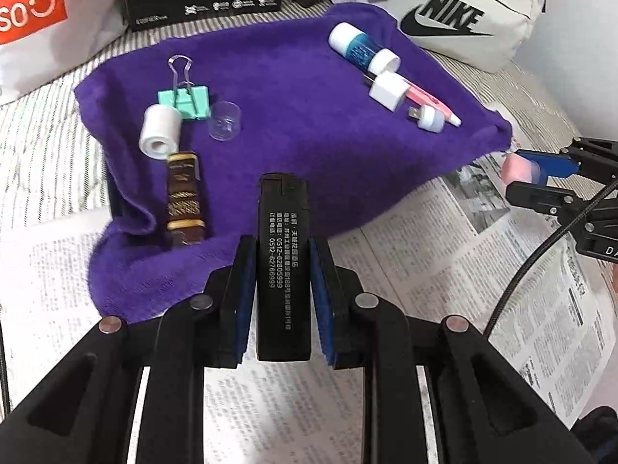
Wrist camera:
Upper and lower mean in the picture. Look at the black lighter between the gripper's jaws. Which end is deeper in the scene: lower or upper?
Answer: Upper.
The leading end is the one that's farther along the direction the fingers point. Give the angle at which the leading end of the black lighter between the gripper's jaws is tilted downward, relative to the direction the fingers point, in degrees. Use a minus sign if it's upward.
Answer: -47
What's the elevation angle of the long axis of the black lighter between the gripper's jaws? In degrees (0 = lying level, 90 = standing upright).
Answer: 8°.
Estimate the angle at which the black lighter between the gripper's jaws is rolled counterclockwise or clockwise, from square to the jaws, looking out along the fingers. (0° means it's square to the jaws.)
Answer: CW by 1°.
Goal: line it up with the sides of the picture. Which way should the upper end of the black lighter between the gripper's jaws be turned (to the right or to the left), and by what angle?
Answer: Turn it left by 1°.
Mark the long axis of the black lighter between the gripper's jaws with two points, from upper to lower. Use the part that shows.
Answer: x=285, y=173 and x=283, y=361
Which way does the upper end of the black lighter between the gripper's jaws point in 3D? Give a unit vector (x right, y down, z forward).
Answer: x=-0.02, y=-0.96, z=0.27
